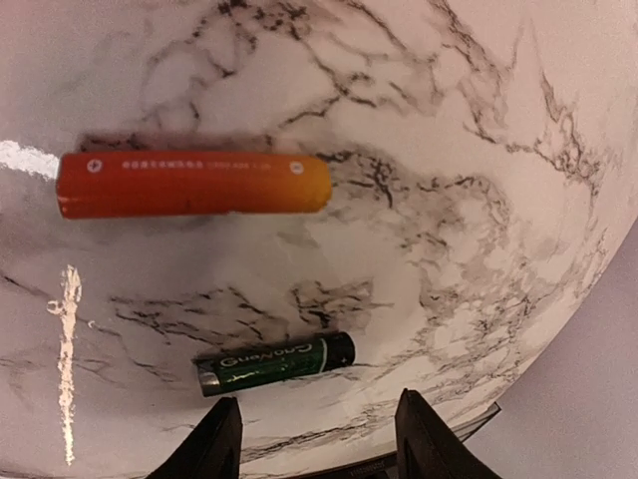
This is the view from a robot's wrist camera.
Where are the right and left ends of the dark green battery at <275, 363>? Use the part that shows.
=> <354, 344> and <196, 377>
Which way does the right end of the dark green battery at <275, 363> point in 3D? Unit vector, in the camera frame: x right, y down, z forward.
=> [0.92, -0.11, 0.39]
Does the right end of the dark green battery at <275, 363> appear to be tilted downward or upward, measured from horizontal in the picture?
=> Up.
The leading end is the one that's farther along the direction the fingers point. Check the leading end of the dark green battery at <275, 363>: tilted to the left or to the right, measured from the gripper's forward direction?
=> Right.
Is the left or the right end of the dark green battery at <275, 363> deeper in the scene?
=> Right.
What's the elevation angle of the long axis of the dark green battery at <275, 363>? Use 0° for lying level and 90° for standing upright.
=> 1 degree.
